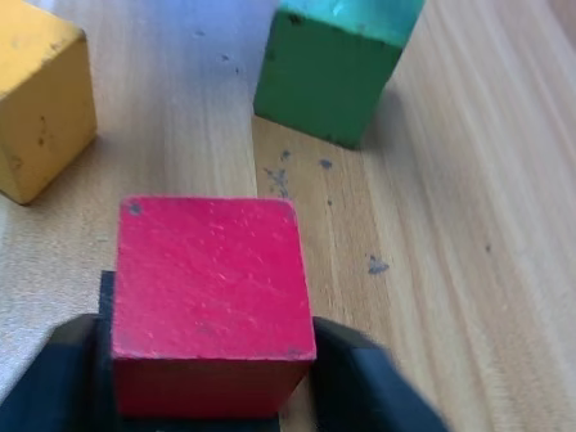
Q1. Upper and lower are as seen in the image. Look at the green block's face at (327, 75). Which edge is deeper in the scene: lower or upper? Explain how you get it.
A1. Normal (right, down, forward): (-0.29, 0.71, -0.65)
Result: Lower.

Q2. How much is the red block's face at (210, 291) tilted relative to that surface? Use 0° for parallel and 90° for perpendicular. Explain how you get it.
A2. Normal (right, down, forward): (0.22, -0.60, -0.77)
Other normal: (-0.29, 0.71, -0.65)
Result: 89 degrees.

